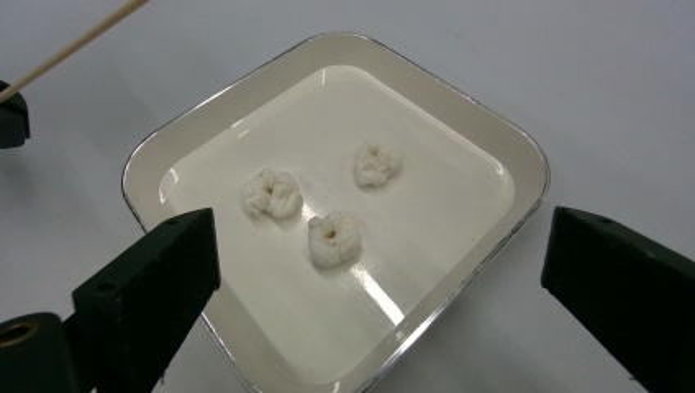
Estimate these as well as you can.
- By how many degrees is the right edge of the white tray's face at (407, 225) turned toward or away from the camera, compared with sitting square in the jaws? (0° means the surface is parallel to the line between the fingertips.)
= toward the camera by 5 deg
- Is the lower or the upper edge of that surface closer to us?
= the lower edge
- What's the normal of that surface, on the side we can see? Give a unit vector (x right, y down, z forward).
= (-0.07, -0.52, -0.85)
